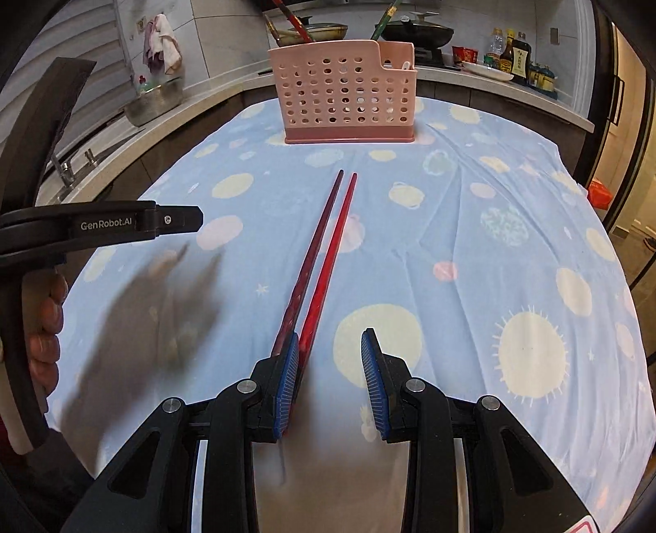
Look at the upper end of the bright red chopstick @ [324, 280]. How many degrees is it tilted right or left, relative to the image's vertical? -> right by 16°
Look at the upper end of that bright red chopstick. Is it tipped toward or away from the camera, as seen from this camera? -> away from the camera
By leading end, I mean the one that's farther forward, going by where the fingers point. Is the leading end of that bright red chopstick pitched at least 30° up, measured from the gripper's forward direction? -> yes
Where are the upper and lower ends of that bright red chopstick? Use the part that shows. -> [355, 173] and [293, 387]
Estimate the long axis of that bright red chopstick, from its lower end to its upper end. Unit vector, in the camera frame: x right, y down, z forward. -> [0.22, -0.77, 0.60]
